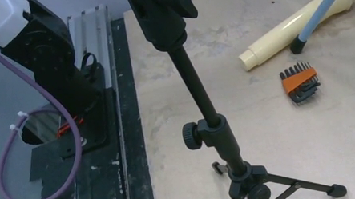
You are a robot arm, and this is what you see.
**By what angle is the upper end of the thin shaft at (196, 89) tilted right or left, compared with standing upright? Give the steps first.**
Ends: upper (175, 48); lower (216, 126)
Axis, lower to upper (right, down, forward): (-0.37, -0.63, -0.69)
Up: (-0.38, -0.69, -0.61)
Result: left by 1 degree

